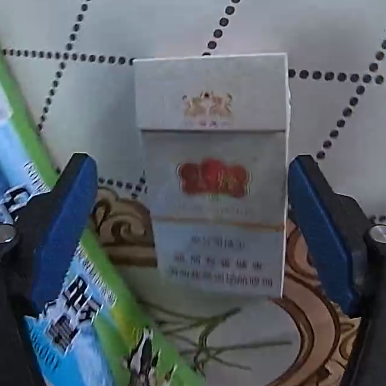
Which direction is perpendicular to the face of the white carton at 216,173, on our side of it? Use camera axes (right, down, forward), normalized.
[-0.28, 0.47, -0.83]
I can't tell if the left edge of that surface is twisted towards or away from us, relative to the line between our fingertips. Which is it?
Away from us.
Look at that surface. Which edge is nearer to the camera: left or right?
The right edge.
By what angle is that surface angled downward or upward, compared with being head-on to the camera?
26° downward.
